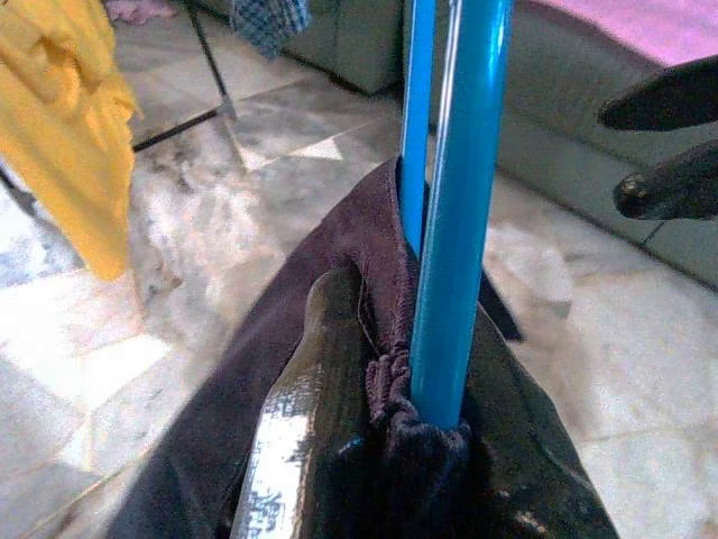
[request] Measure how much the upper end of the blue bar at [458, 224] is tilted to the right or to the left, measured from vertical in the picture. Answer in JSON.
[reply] {"direction": "right", "degrees": 7}
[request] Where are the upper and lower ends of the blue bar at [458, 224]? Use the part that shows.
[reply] [484, 0] and [433, 426]
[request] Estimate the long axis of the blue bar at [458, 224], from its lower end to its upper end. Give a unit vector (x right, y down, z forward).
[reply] [0.13, -0.99, 0.03]
